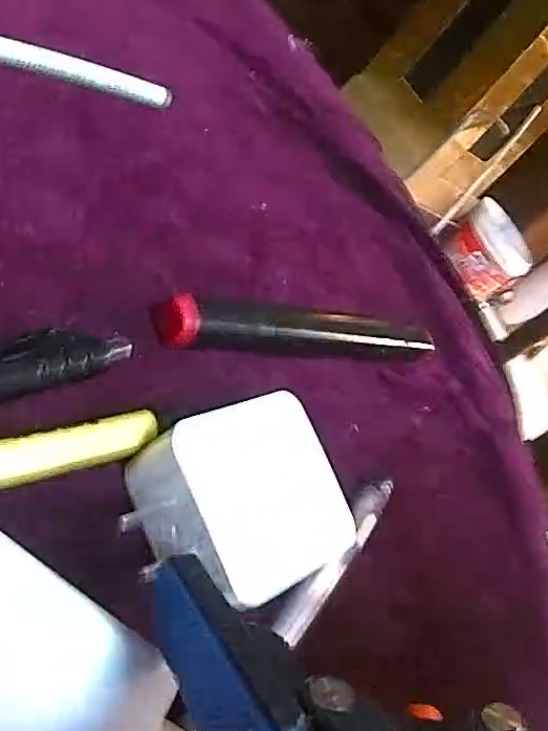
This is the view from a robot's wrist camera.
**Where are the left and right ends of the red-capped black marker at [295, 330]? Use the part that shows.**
[153, 319] and [434, 344]

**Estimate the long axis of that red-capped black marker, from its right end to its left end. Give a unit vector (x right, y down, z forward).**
[-0.69, -0.02, -0.73]

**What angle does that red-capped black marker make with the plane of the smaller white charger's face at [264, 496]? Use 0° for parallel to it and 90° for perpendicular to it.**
1°

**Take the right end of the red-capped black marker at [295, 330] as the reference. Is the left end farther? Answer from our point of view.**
no

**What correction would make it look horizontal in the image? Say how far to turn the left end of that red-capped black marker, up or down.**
turn it down by 5°

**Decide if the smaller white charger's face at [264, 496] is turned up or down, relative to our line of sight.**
up

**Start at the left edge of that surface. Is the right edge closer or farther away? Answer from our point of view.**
farther away

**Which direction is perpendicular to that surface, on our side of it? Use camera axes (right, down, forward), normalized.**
[0.62, -0.51, -0.59]

